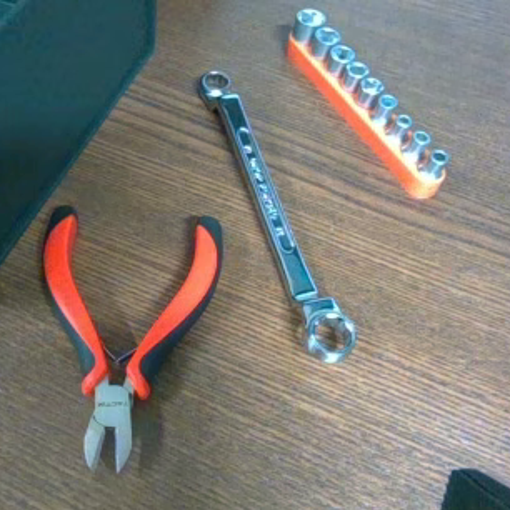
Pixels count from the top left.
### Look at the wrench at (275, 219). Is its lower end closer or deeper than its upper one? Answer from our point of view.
closer

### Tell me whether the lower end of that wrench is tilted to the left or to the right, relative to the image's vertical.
right

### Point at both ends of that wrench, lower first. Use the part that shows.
(334, 363) and (214, 69)

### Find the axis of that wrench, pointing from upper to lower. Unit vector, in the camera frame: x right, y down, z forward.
(0.31, 0.83, -0.47)

